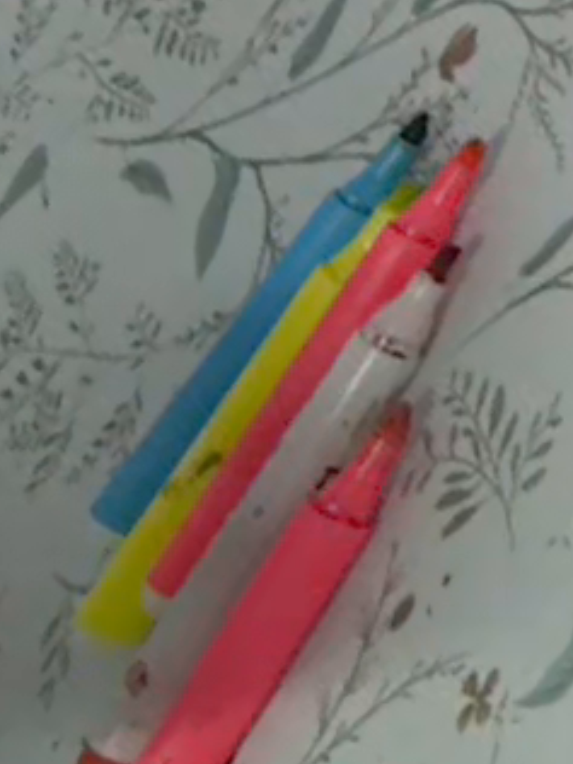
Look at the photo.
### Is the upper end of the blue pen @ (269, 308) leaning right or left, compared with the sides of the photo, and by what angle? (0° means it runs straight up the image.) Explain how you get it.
Ends: upper (424, 115); lower (94, 525)
Result: 39° right

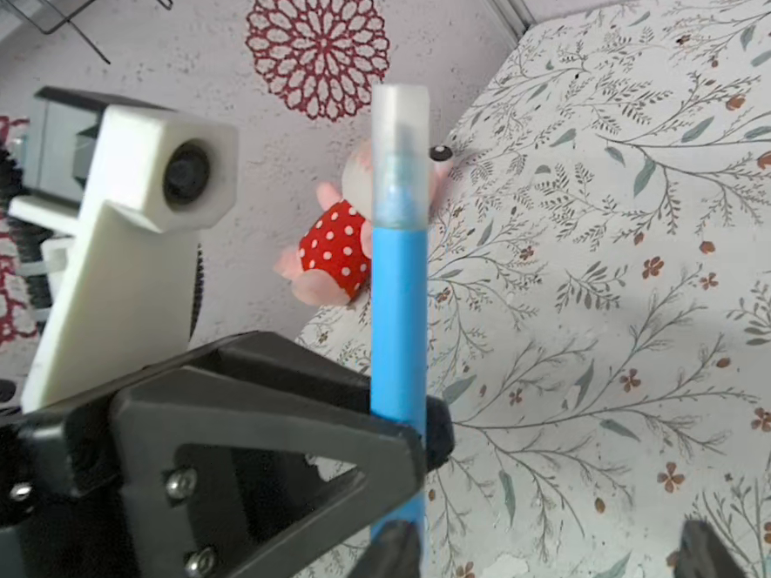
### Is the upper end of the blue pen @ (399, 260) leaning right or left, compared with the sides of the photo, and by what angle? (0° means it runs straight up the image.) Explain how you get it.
Ends: upper (403, 85); lower (395, 442)
Result: 1° right

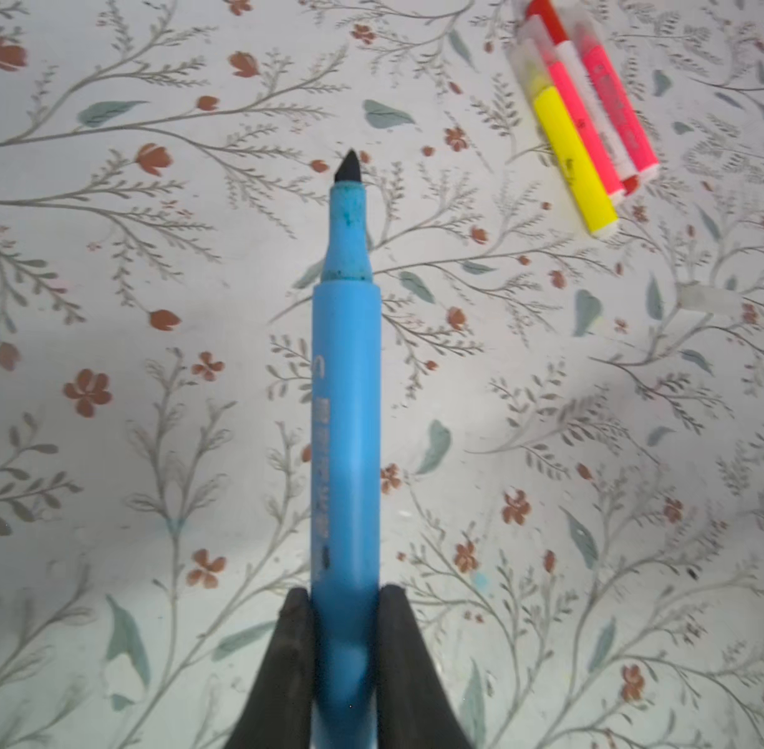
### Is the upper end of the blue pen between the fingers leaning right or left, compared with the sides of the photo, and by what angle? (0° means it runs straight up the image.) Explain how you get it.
Ends: upper (347, 151); lower (345, 748)
Result: 0°

